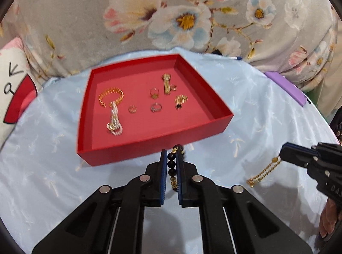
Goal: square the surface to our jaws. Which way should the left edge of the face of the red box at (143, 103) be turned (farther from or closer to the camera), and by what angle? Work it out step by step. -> Normal (right, down, forward): (0.06, -0.58, -0.81)
Line between the fingertips: (1.00, 0.01, 0.01)
Result: turn it 3° farther from the camera
